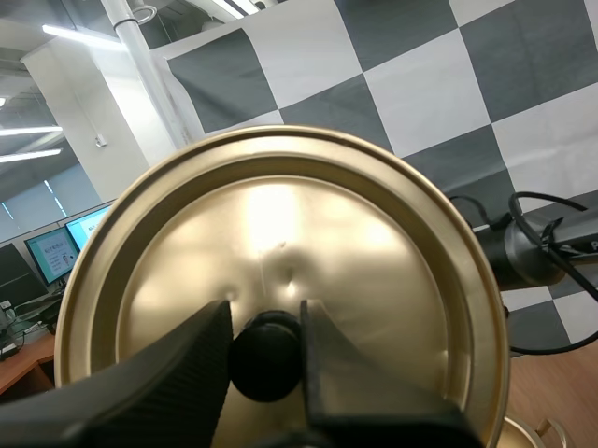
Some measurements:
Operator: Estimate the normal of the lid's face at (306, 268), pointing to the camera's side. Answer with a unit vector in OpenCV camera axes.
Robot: x=-0.08, y=-0.15, z=-0.99
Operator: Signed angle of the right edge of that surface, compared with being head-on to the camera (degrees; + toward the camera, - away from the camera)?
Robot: 3
